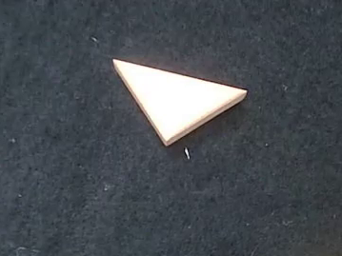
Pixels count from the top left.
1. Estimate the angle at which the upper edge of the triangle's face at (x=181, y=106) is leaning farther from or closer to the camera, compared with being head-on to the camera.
farther from the camera by 22°
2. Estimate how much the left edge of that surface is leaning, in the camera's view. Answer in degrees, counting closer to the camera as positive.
2
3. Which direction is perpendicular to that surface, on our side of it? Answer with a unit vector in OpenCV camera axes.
[0.00, -0.34, -0.94]
